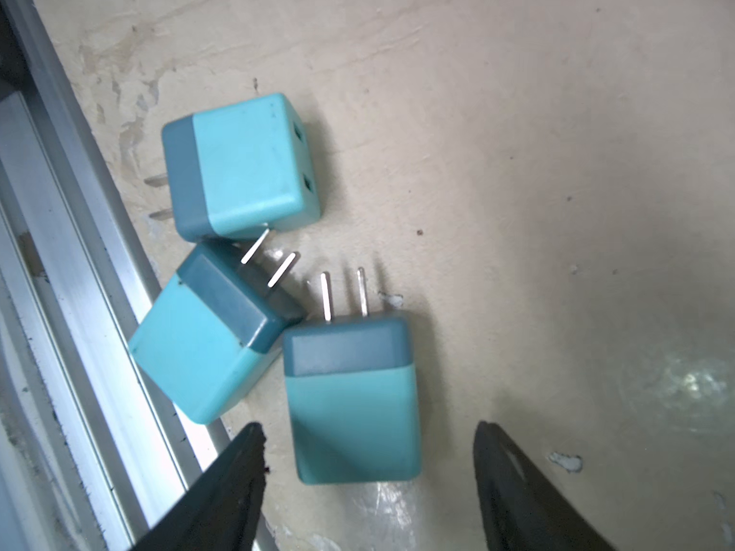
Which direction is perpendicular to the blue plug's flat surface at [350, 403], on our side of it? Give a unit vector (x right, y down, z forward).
x=-0.13, y=0.00, z=-0.99
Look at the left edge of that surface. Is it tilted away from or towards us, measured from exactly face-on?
Away
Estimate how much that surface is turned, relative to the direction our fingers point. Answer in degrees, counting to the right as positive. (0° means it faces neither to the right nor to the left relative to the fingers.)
-7
